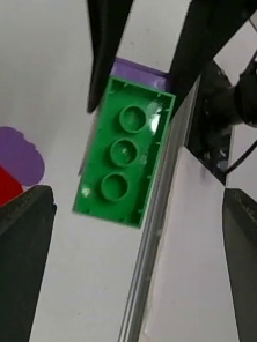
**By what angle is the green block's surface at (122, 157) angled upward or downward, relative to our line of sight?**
Up by 8°

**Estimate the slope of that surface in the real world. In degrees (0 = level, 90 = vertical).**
38°

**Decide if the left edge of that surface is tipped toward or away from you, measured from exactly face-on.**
Toward

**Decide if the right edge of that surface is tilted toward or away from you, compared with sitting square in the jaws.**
Away

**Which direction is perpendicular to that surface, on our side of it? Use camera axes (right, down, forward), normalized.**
[0.17, -0.10, -0.98]

